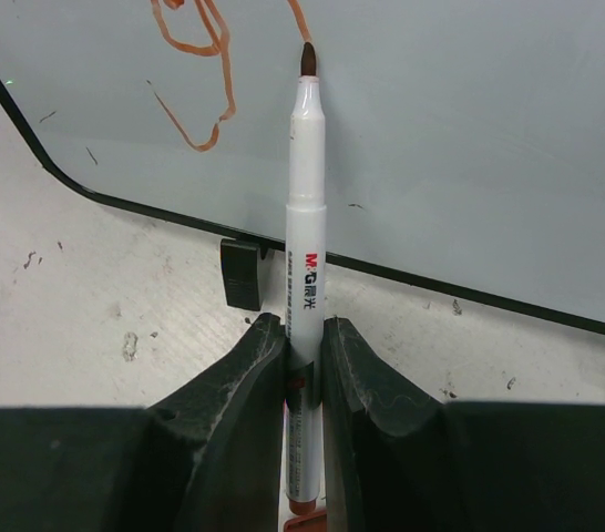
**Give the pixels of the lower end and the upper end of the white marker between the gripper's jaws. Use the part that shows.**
[301, 514] and [310, 42]

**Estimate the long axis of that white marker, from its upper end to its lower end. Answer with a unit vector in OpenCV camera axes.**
[-0.01, 0.96, 0.29]

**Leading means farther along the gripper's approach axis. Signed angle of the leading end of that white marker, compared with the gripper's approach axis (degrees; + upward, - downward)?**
57

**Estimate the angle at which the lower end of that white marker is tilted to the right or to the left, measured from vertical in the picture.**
1 degree to the left

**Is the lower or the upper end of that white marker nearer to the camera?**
the upper end

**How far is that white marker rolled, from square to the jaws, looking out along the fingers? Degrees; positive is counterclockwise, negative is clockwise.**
-1

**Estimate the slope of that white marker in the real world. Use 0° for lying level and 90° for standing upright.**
22 degrees

